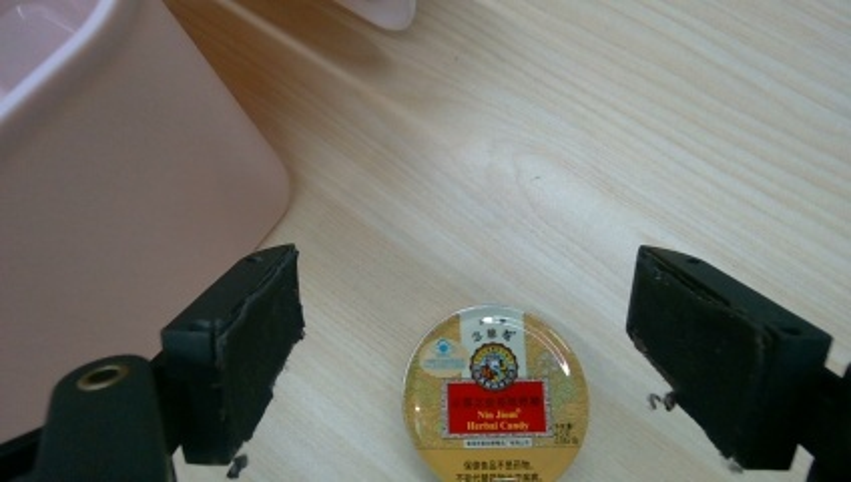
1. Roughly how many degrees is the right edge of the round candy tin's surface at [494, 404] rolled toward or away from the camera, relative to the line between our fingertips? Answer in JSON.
{"direction": "toward", "degrees": 2}
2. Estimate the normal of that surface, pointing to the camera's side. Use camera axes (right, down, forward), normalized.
x=-0.03, y=-0.24, z=-0.97
